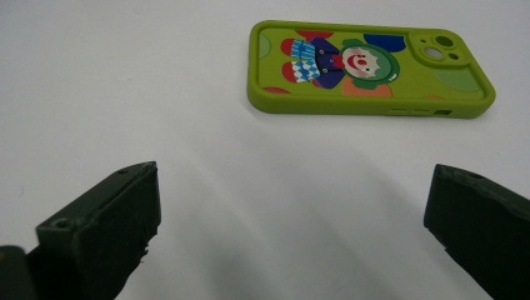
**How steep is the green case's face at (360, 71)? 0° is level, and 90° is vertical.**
1 degree

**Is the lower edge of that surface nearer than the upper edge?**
Yes

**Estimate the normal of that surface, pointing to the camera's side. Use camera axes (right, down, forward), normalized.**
x=0.05, y=-0.52, z=-0.85

